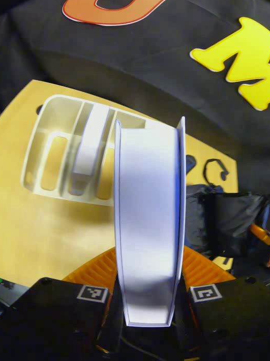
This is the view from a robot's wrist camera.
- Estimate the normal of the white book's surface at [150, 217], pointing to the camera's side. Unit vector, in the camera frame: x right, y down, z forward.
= x=-0.04, y=-0.06, z=-1.00
